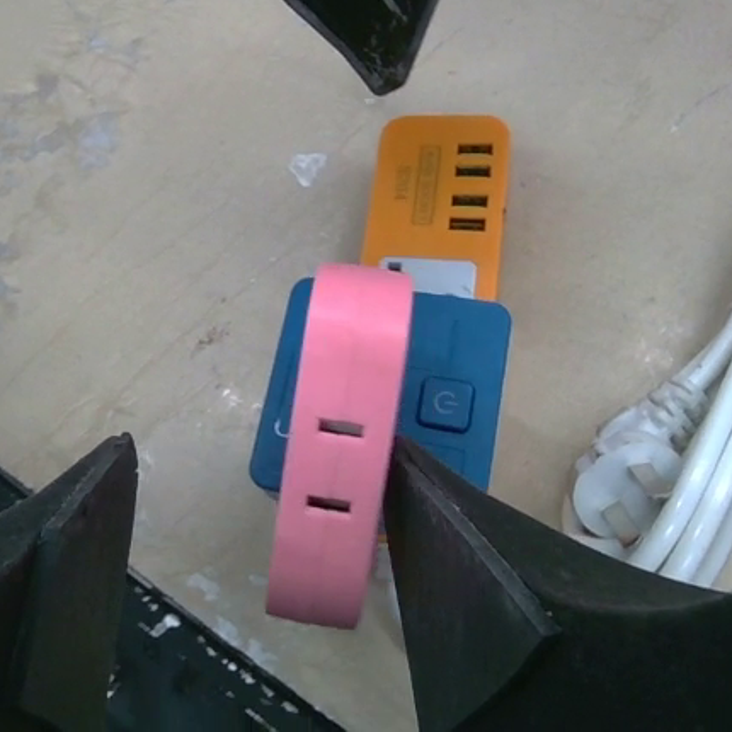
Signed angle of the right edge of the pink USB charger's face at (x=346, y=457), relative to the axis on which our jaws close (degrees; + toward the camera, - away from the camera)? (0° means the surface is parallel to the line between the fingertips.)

5

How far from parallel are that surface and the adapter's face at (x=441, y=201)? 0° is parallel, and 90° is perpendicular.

29°

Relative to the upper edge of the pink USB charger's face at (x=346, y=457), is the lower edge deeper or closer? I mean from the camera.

deeper

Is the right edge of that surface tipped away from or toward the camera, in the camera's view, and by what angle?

1° away from the camera

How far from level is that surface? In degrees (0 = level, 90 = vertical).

29°

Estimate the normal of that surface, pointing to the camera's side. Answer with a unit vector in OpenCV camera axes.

(0.04, 0.15, -0.99)

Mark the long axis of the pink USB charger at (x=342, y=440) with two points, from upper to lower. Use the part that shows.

(x=366, y=266) and (x=316, y=624)

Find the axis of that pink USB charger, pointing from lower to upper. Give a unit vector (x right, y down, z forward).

(0.14, -0.98, -0.14)

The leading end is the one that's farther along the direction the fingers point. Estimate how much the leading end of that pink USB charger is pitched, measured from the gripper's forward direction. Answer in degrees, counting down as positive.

-50

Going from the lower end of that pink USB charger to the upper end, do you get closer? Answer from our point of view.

yes

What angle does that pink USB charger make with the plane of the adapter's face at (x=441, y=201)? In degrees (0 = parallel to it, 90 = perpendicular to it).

26°

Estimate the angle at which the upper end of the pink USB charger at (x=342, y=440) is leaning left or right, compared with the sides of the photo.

8° right

